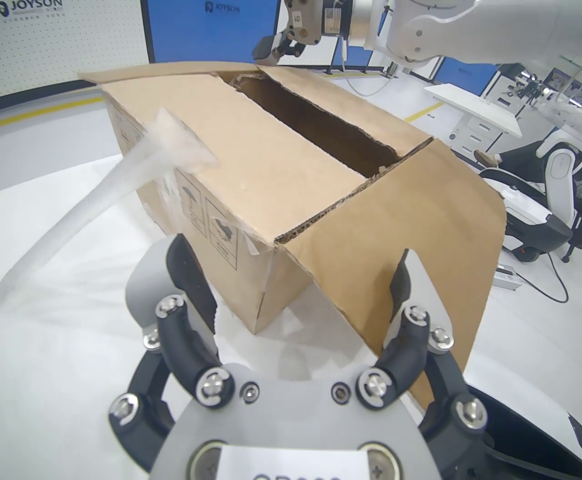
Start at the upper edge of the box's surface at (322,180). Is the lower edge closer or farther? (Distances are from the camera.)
Closer.

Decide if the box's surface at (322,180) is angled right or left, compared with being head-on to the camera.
Right.

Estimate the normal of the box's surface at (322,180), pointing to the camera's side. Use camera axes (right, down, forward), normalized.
x=0.22, y=-0.59, z=-0.78

